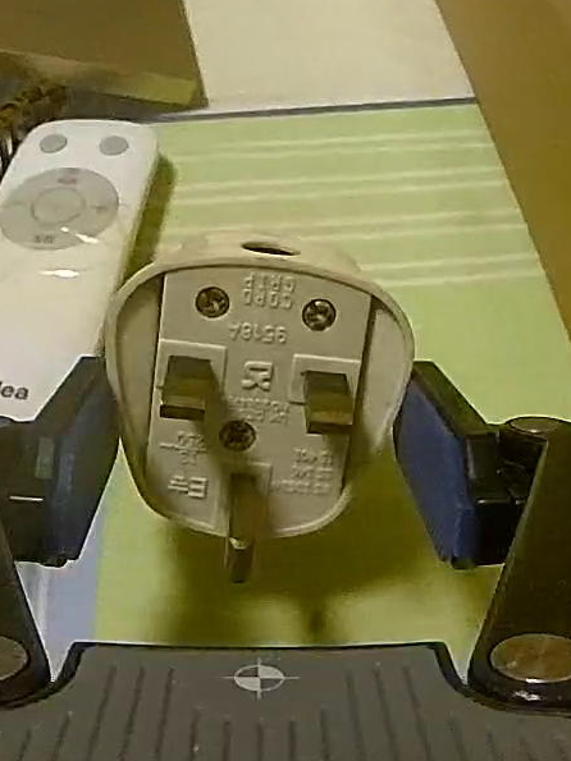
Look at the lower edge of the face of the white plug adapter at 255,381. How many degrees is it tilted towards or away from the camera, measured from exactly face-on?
11° away

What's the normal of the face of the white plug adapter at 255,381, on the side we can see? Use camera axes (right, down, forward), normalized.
[0.02, 0.20, -0.98]

